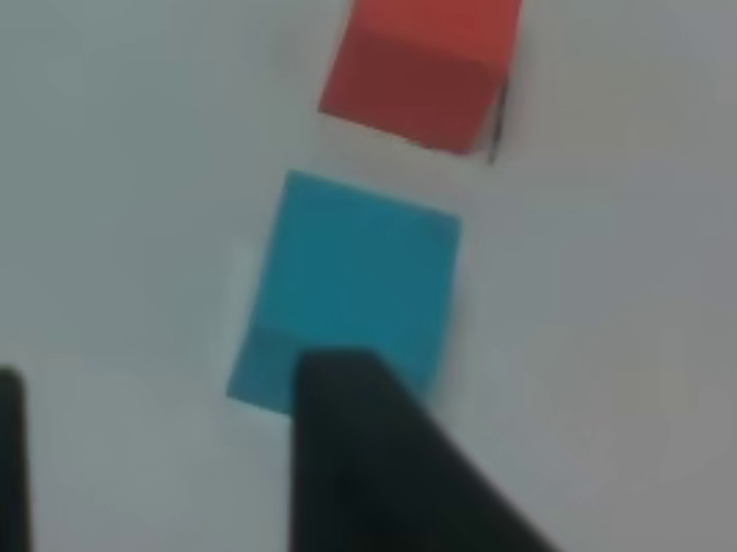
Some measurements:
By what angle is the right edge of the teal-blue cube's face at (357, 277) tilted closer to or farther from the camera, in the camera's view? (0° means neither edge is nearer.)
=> farther by 15°
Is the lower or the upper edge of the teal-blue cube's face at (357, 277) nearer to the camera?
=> lower
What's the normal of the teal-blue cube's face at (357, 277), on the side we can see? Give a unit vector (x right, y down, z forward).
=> x=0.23, y=-0.46, z=-0.86
